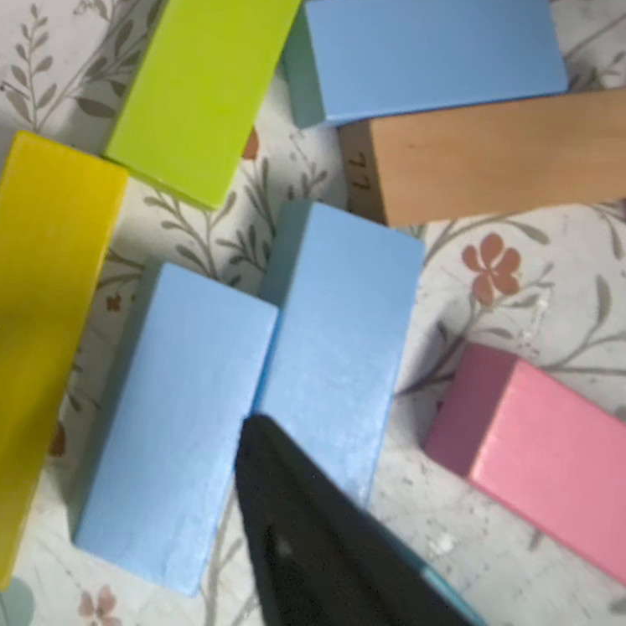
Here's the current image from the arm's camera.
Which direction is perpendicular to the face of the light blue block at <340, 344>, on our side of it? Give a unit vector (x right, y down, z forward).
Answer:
(0.43, 0.15, -0.89)
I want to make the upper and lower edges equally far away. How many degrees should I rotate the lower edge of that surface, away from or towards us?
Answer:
turn it 12 deg towards us
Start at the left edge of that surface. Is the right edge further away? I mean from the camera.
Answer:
yes
